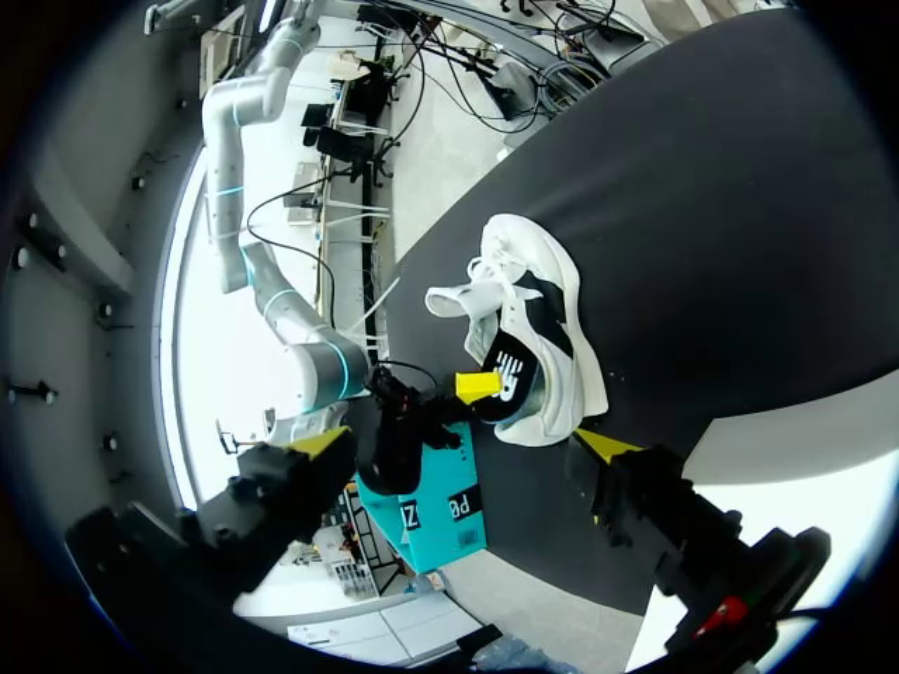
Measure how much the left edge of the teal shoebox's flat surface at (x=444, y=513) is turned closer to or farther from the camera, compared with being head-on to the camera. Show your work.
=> Normal (right, down, forward): [0.52, -0.18, -0.84]
Result: 32 degrees closer
